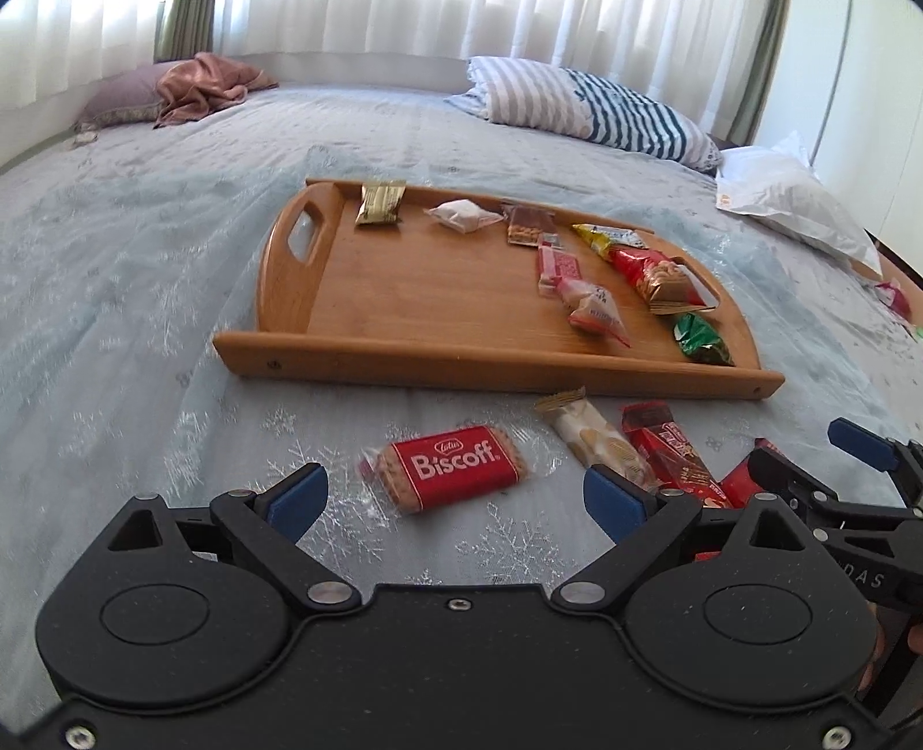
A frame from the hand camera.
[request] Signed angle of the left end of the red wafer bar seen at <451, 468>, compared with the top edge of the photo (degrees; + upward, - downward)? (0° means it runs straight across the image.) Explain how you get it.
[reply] Ends: left <378, 484>; right <523, 449>
Result: -13
